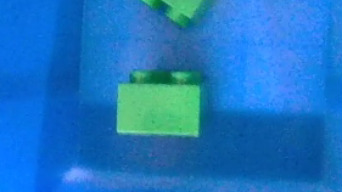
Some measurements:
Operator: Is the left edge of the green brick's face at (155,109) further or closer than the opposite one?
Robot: further
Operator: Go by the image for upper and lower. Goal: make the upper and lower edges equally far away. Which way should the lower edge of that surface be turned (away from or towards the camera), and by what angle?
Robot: turn it towards the camera by 5°
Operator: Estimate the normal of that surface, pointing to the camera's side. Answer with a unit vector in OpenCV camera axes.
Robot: x=-0.11, y=0.06, z=-0.99
